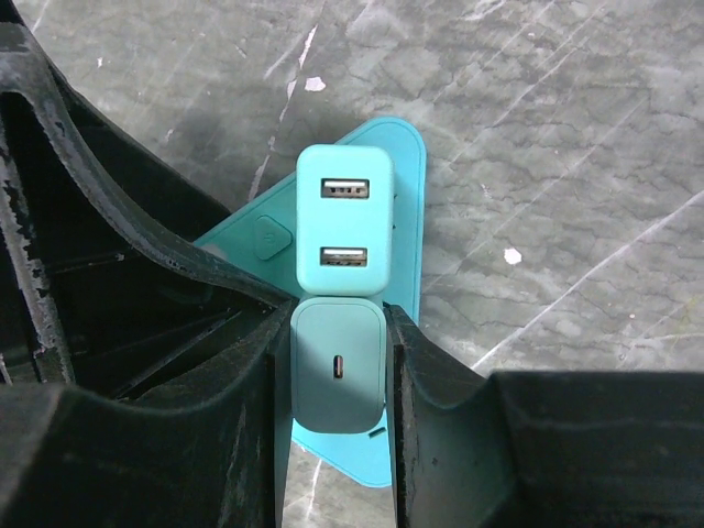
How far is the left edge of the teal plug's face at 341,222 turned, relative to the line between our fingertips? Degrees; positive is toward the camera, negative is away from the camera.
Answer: 0
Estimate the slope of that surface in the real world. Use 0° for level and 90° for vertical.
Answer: 11°
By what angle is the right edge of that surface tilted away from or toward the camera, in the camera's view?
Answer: 2° toward the camera
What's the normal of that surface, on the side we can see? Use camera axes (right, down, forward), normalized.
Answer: x=-0.01, y=0.20, z=-0.98
